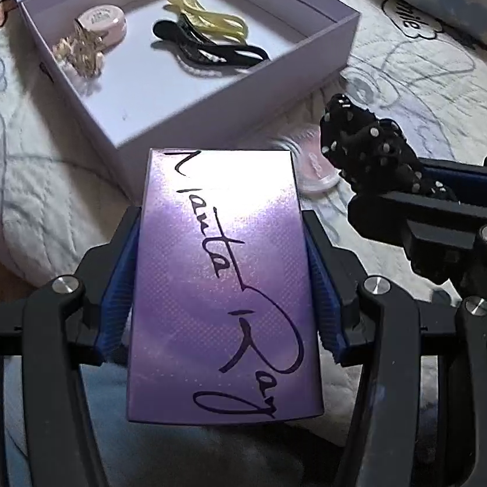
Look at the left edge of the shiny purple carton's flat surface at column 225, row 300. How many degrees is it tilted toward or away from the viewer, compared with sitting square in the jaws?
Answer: 2 degrees toward.
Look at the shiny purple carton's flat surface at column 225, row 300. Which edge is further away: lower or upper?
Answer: Upper.
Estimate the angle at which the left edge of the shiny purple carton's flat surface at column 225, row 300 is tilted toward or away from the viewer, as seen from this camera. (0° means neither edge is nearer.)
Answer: 4 degrees toward.
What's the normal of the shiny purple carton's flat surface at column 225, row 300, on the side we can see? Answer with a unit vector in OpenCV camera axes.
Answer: [0.11, -0.42, -0.90]
